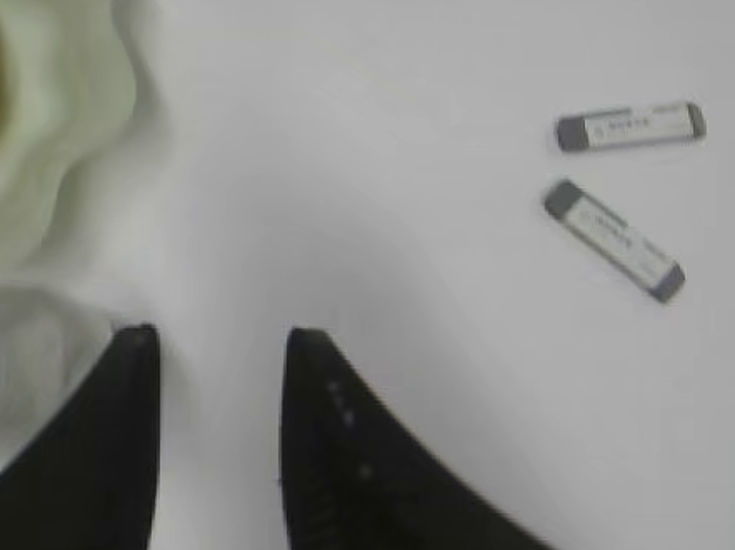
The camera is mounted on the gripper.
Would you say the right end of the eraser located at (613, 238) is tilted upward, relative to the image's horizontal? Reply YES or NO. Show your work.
Ends: right (680, 288); left (550, 191)
Result: NO
